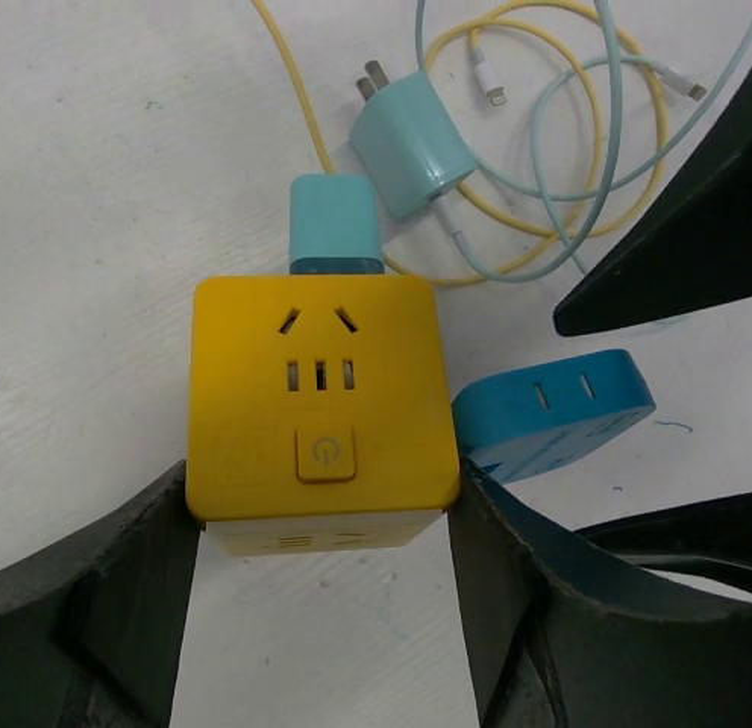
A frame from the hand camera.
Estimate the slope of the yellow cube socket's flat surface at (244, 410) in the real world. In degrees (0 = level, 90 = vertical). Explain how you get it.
Normal (right, down, forward): [0.13, -0.40, -0.91]
Up: [0.30, -0.06, -0.95]
Result: 22 degrees
